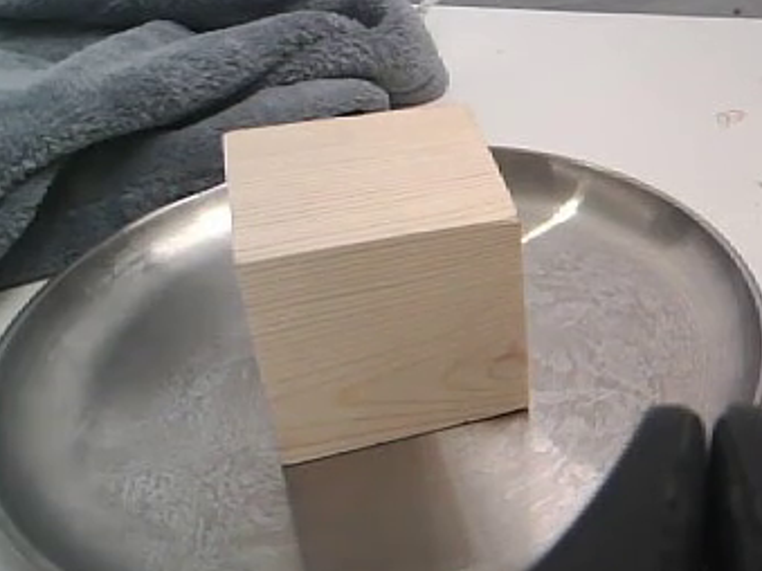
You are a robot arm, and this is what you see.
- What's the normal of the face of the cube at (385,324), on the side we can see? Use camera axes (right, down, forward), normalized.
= x=0.17, y=0.58, z=-0.80
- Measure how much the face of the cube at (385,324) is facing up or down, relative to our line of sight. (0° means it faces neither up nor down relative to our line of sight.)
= Down by 38°
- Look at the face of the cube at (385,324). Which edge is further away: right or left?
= Right
